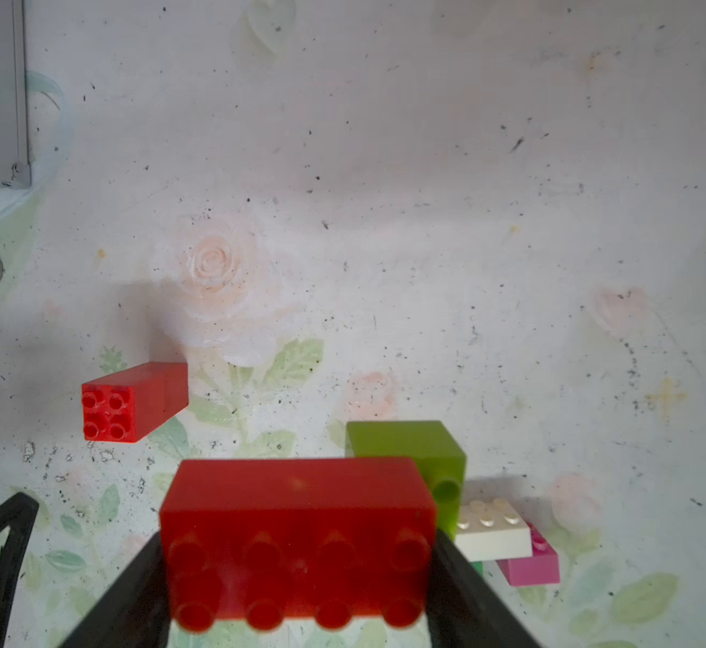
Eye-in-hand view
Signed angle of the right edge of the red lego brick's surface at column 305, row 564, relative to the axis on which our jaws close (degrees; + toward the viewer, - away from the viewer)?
-2
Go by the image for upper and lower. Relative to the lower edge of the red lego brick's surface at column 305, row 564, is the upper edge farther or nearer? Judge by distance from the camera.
nearer
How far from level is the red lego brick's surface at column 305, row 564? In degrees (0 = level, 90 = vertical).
8°
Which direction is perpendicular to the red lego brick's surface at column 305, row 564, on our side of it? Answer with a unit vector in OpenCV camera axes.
x=0.17, y=0.12, z=-0.98
